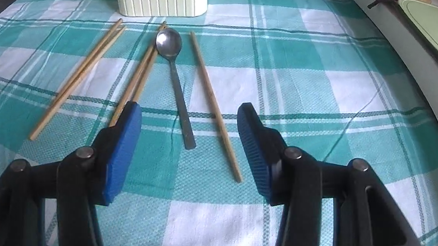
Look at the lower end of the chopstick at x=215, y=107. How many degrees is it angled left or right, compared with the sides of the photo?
18 degrees right
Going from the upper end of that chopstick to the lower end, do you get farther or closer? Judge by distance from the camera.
closer
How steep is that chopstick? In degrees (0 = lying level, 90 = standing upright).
0 degrees
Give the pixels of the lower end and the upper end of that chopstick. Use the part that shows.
x=239, y=182 and x=190, y=31
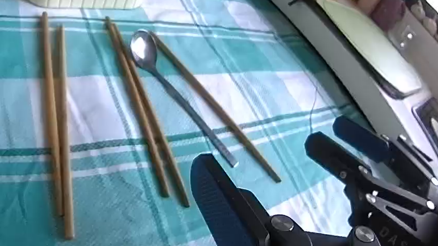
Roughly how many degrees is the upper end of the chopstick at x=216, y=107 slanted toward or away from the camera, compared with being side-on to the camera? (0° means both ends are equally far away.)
13 degrees away
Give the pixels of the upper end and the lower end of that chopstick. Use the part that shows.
x=149, y=34 and x=279, y=182
